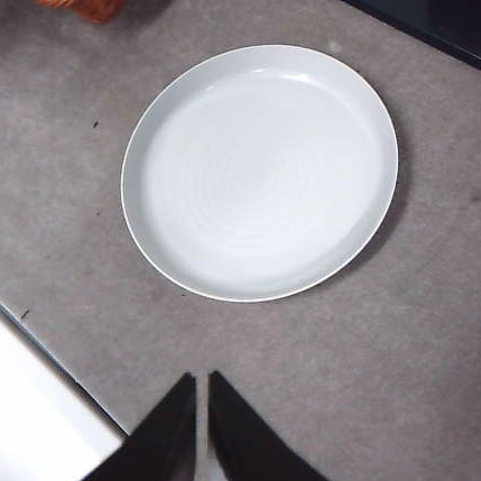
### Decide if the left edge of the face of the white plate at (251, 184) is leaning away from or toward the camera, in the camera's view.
Away

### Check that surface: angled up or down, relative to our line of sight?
Up

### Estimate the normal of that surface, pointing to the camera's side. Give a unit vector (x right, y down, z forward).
[-0.19, -0.31, -0.93]

